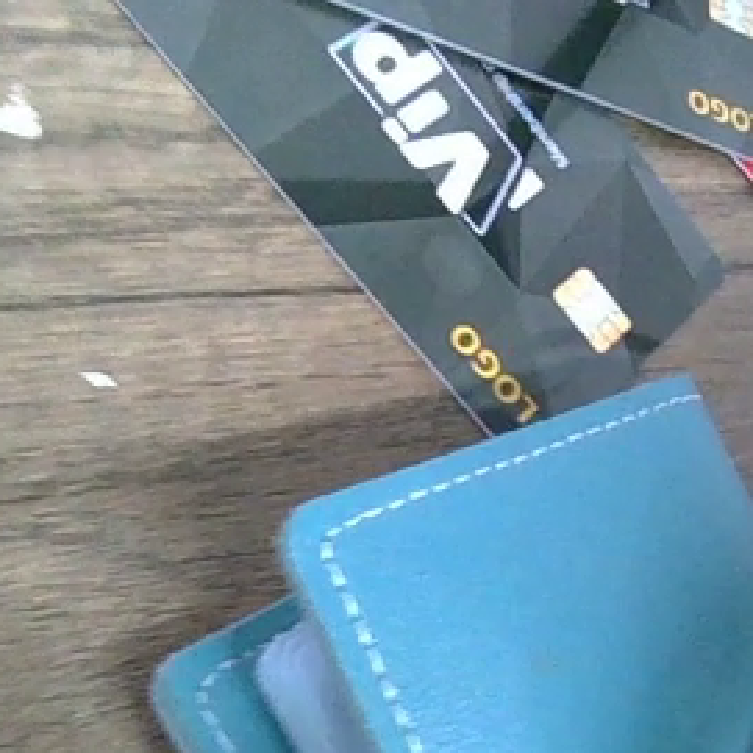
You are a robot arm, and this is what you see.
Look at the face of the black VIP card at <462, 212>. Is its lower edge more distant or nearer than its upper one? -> Nearer
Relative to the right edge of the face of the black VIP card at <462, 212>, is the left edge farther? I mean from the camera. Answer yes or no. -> No
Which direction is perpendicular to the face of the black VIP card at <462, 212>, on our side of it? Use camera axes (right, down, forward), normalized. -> (0.35, -0.37, -0.86)
